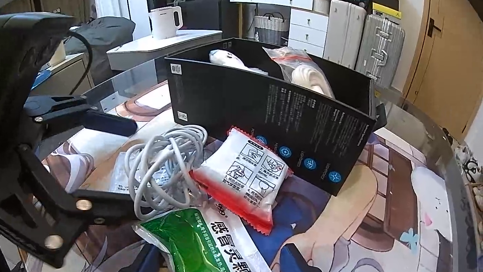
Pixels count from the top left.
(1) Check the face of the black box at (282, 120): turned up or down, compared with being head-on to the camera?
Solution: Down
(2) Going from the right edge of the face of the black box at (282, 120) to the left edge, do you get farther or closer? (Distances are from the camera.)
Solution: Farther
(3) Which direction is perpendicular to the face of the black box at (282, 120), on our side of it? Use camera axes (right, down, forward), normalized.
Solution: [-0.53, 0.48, -0.70]
